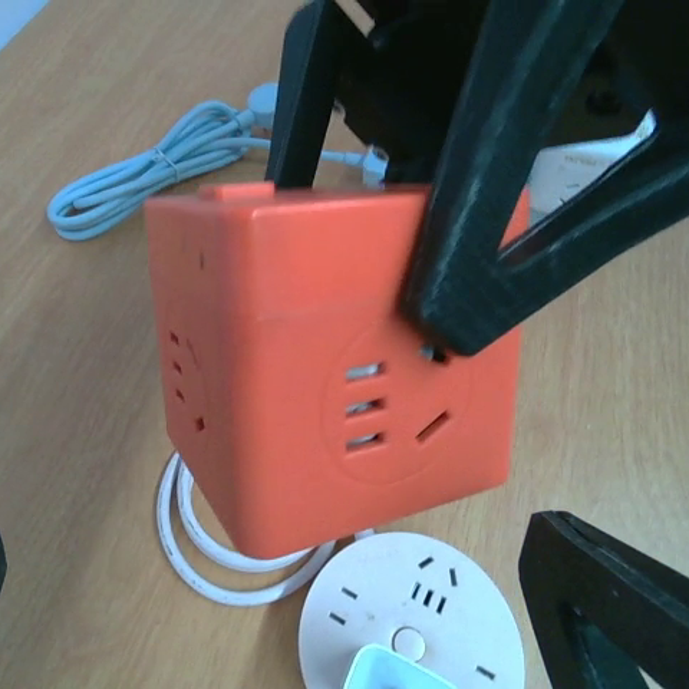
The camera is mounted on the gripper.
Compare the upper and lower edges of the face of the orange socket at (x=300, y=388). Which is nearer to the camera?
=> upper
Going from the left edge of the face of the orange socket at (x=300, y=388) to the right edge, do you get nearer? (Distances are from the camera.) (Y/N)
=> N
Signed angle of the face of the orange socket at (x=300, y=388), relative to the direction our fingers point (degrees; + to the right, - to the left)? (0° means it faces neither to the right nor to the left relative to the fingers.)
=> 22
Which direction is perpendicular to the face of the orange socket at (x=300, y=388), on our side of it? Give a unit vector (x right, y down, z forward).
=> [0.48, 0.27, -0.83]
